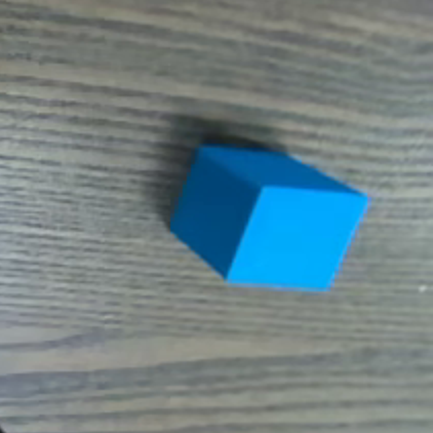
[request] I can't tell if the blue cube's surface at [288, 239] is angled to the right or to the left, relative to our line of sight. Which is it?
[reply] to the right
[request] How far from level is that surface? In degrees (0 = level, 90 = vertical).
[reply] 2 degrees
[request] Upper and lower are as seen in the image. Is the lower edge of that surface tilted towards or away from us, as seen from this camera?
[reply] away from us
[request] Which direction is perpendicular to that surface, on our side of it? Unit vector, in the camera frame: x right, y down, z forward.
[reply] (0.50, 0.42, -0.76)
